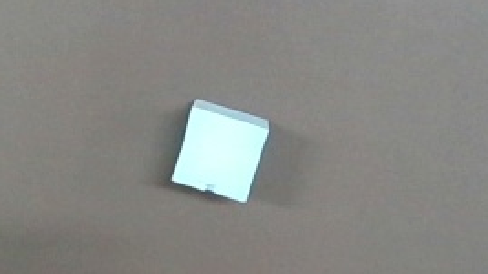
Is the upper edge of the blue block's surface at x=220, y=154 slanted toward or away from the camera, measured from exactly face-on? Toward the camera.
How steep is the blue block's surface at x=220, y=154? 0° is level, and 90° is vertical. 4 deg.
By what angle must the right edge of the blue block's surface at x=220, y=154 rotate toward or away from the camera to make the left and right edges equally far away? Turn it toward the camera by 3 deg.
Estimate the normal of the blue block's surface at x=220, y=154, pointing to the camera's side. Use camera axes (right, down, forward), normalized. x=0.08, y=0.13, z=-0.99
